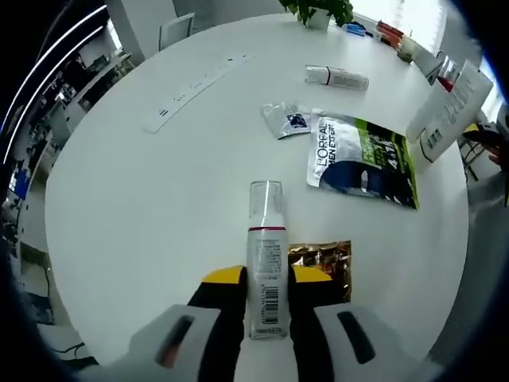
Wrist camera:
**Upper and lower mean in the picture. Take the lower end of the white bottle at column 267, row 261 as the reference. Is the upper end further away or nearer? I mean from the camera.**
Further away

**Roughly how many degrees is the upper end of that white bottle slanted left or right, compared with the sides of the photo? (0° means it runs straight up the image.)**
1° left

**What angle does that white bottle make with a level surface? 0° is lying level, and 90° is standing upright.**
9°

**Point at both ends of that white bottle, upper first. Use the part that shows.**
column 265, row 181 and column 269, row 339

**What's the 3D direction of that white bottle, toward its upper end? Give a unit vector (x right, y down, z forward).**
(0.00, -0.84, 0.54)

